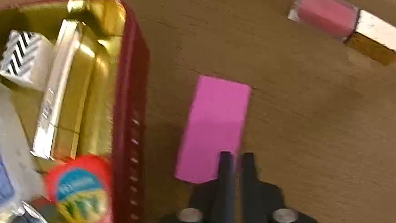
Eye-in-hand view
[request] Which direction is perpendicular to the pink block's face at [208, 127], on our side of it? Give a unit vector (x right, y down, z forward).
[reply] (-0.04, -0.22, -0.97)
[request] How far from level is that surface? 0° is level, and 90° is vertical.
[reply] 2°.
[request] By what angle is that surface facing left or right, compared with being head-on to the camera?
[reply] 0°.
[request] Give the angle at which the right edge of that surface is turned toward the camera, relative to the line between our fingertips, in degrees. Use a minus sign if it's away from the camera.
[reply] -4
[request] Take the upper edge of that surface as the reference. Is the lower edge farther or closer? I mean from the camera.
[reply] Closer.
